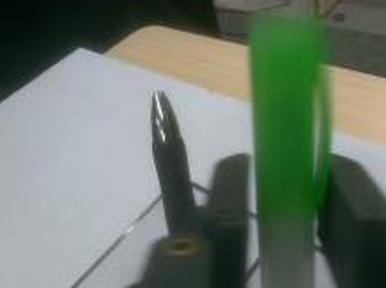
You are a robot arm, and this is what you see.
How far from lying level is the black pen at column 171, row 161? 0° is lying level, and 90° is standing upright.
60 deg.
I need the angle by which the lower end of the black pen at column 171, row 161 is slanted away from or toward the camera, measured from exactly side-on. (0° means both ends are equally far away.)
Away from the camera by 18 deg.
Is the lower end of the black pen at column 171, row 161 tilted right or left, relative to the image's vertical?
Right.
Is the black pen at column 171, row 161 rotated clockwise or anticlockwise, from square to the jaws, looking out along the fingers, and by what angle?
Anticlockwise by 6 deg.
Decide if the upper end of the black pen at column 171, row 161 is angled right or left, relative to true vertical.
Right.
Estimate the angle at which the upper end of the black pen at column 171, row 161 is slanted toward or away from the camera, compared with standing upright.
Away from the camera by 26 deg.
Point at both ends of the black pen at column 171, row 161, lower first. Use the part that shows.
column 183, row 230 and column 159, row 92
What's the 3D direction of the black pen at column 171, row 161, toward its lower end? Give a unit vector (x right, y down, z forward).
x=0.14, y=0.96, z=0.26
